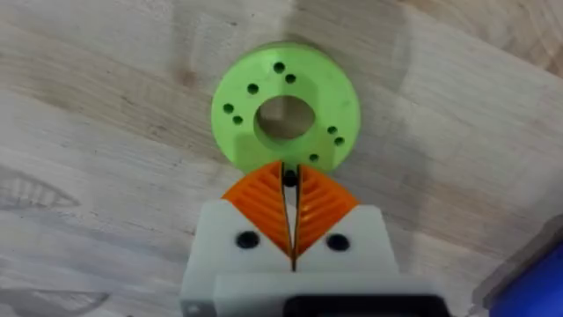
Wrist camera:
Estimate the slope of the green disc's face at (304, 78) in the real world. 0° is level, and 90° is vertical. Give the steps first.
Normal (right, down, forward): (-0.04, 0.50, -0.87)
Up: (-0.04, 0.51, -0.86)
Result: 1°.

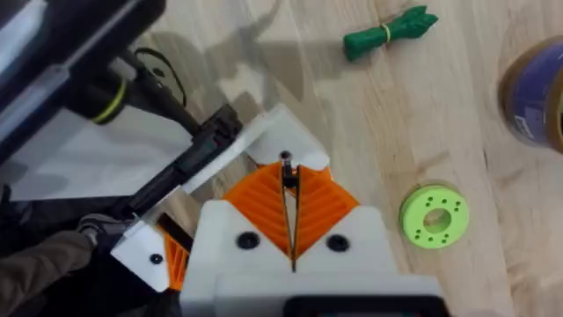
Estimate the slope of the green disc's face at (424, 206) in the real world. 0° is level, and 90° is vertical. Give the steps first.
Normal (right, down, forward): (0.01, 0.29, -0.96)
Up: (0.02, 0.30, -0.95)
Result: 1°.

